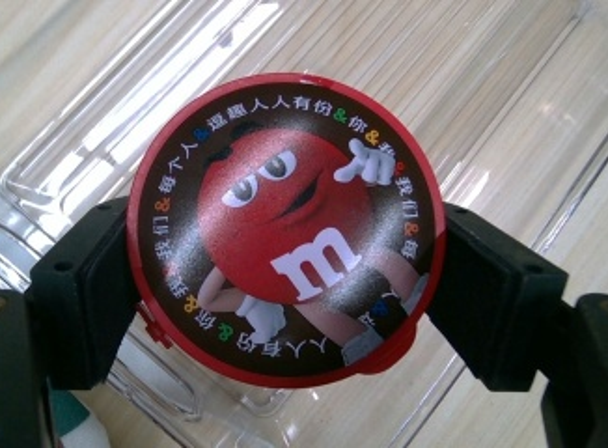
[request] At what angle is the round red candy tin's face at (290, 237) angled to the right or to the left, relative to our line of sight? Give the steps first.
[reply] Normal (right, down, forward): x=0.14, y=-0.07, z=-0.99
Result: 6° right
